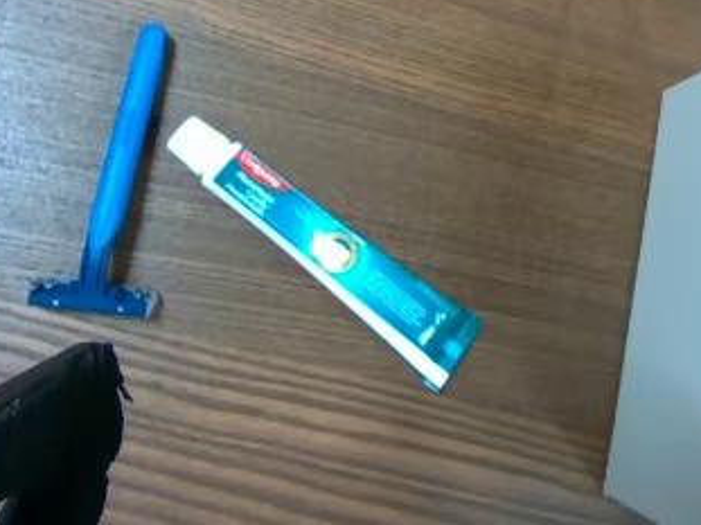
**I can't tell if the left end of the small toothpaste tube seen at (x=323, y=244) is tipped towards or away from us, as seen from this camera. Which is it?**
Towards us.

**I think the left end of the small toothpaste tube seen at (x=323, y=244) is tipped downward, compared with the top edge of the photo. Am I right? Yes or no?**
No.

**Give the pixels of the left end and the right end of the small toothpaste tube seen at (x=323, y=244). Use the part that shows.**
(x=177, y=129) and (x=466, y=356)

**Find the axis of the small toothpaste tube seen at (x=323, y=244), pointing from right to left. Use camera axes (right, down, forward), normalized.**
[-0.77, -0.61, -0.18]

